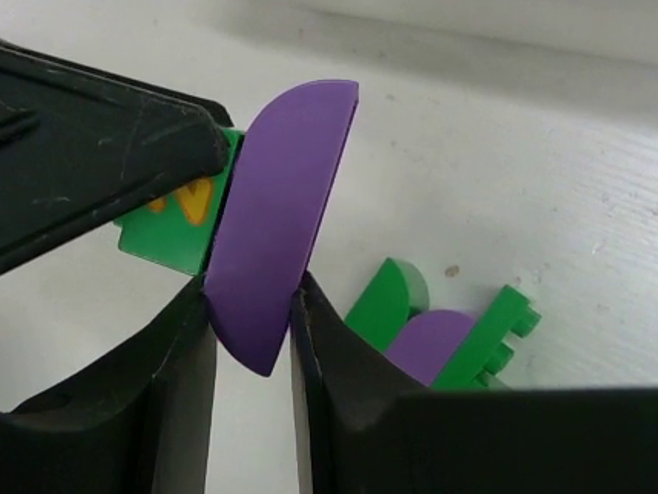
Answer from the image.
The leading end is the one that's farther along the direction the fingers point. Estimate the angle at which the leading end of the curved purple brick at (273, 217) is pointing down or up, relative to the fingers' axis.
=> 47 degrees up
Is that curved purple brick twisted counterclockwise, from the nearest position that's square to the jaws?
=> nope
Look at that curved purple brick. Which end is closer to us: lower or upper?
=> the upper end
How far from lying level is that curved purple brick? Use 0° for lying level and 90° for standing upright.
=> 8 degrees
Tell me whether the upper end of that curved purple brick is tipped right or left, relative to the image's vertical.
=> right
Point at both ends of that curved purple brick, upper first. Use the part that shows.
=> (314, 70) and (231, 365)
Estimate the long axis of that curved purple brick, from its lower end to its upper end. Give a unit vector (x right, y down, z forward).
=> x=0.28, y=-0.95, z=-0.16
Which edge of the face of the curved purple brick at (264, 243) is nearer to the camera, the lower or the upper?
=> the upper edge
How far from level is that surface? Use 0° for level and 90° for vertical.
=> 28 degrees
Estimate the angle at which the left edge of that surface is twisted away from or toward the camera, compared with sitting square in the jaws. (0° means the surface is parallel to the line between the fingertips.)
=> 4 degrees away from the camera
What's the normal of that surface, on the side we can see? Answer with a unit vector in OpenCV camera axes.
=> x=0.01, y=0.19, z=-0.98
